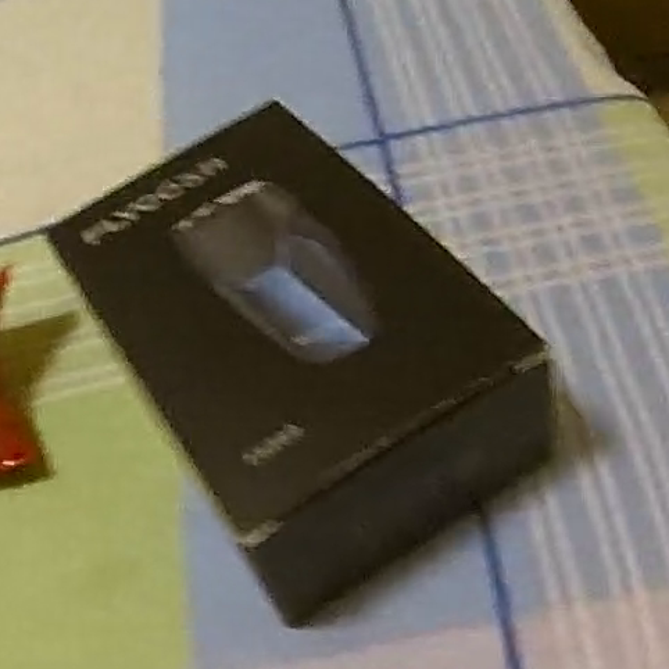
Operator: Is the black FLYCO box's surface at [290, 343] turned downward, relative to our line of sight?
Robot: No.
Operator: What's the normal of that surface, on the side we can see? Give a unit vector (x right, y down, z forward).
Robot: [-0.21, -0.63, -0.75]
